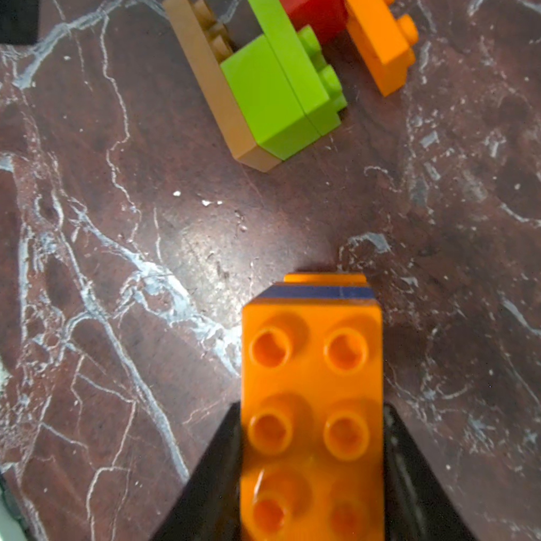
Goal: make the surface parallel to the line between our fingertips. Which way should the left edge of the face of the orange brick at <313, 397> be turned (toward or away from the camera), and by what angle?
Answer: turn it toward the camera by 3°
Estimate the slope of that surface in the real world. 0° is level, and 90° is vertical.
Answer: 10°
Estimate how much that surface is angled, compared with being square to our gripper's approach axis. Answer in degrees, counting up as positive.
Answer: 33
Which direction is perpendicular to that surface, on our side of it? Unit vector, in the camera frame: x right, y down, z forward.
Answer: x=-0.17, y=0.02, z=-0.99
